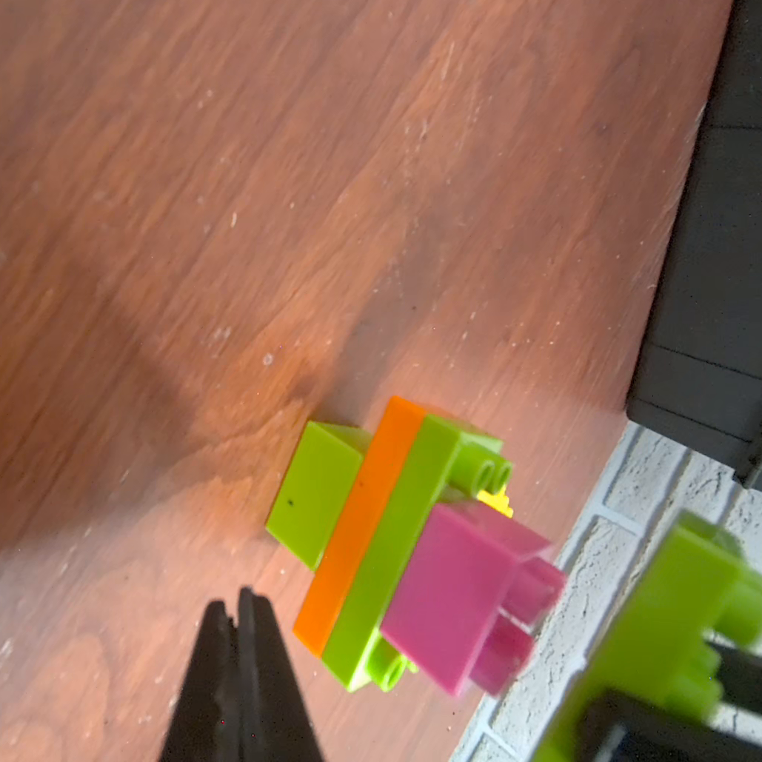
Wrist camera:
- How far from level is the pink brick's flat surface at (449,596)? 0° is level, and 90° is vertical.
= 81 degrees.
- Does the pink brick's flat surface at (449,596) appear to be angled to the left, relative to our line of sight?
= Yes.
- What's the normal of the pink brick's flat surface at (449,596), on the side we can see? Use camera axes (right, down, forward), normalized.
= x=-0.34, y=0.00, z=-0.94
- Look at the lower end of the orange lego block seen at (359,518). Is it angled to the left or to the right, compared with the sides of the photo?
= To the left.
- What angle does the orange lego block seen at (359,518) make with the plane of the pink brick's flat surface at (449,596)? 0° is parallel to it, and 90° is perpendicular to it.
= 3 degrees.
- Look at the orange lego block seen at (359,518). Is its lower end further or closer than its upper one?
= Further.
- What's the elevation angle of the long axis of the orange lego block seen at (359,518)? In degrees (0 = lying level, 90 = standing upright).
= 1 degree.
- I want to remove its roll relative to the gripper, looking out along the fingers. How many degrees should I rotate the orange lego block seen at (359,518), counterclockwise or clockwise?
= Turn it counterclockwise by 23 degrees.
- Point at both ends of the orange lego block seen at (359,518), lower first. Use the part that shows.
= (303,647) and (410,401)
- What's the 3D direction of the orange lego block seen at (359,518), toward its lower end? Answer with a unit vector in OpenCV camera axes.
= x=-0.41, y=0.91, z=0.11
